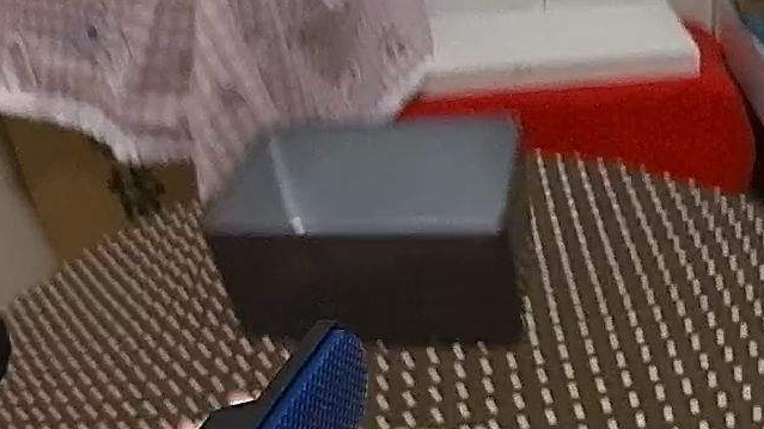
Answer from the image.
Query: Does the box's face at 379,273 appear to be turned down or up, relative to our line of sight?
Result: down
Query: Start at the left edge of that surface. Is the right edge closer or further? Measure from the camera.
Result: closer
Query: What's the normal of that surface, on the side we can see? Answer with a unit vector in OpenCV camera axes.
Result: (-0.23, 0.58, -0.78)
